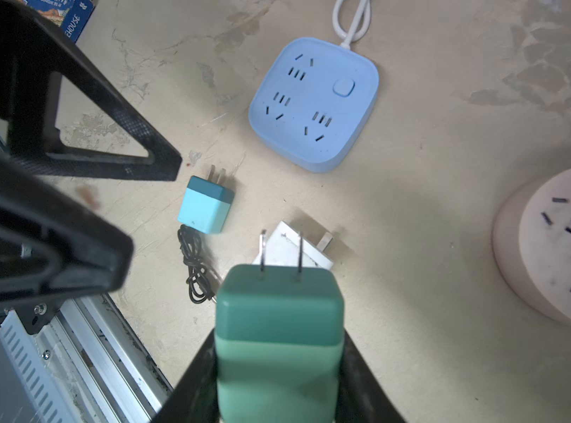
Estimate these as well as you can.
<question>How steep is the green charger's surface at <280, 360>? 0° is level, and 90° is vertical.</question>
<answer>22°</answer>
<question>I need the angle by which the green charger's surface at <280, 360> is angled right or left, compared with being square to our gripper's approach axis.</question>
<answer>Left by 4°</answer>
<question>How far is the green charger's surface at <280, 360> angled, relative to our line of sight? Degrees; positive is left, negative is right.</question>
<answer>3</answer>
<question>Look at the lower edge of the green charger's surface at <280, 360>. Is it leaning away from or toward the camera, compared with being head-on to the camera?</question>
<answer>Away</answer>
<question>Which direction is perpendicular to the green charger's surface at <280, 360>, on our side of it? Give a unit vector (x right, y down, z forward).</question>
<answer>(-0.01, 0.16, -0.99)</answer>
